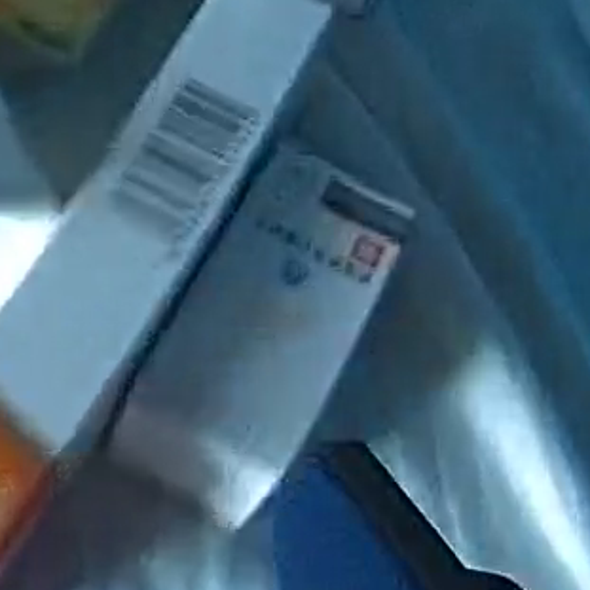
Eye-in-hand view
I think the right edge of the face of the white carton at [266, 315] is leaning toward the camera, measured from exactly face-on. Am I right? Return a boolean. False
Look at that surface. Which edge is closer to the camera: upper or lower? Lower.
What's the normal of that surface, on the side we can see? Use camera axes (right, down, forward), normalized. x=0.41, y=-0.30, z=-0.86
